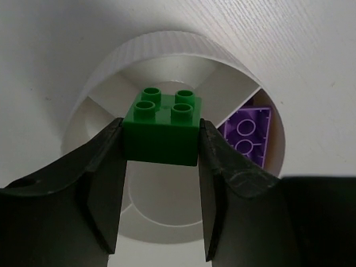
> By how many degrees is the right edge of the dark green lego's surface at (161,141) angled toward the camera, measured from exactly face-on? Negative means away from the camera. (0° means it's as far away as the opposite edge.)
8
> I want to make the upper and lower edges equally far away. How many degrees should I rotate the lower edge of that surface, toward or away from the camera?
turn it 33° toward the camera
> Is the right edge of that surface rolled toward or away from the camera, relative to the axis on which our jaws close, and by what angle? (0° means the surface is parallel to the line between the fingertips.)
4° toward
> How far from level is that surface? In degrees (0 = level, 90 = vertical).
10°
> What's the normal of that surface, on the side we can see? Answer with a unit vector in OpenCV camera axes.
[-0.07, 0.53, -0.85]
